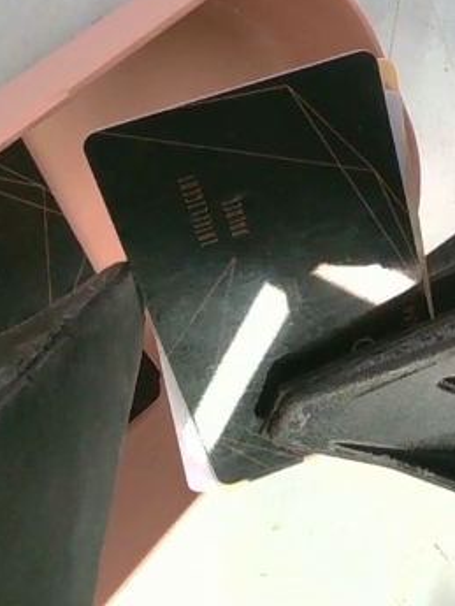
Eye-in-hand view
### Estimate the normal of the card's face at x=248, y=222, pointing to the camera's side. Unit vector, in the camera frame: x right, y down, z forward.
x=0.05, y=0.51, z=-0.86

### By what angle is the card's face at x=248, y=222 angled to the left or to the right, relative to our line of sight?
To the right by 4°

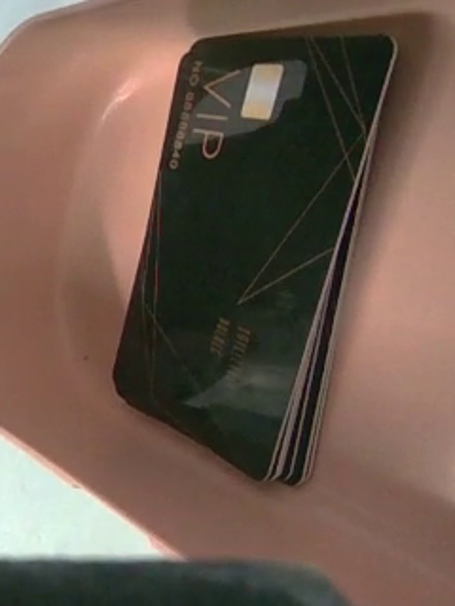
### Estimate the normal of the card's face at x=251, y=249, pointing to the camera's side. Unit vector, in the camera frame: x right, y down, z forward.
x=-0.75, y=-0.06, z=-0.65

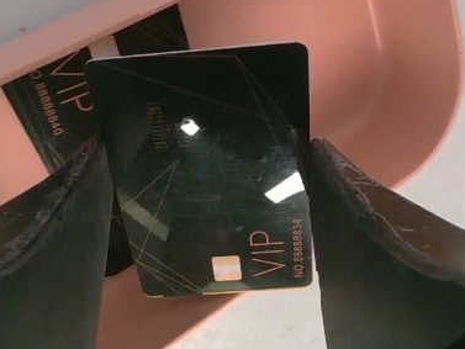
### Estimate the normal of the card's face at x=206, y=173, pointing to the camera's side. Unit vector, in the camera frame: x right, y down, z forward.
x=0.00, y=0.59, z=-0.80

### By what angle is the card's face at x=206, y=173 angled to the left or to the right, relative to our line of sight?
To the left by 3°

